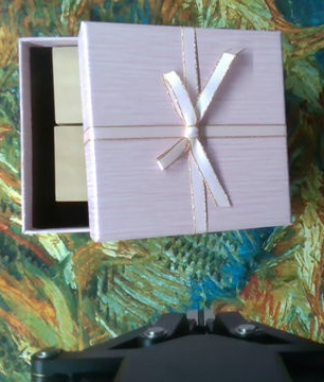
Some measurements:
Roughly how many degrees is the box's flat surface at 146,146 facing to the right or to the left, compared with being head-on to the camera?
11° right.
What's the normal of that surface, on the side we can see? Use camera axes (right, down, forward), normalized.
x=0.22, y=-0.02, z=-0.98
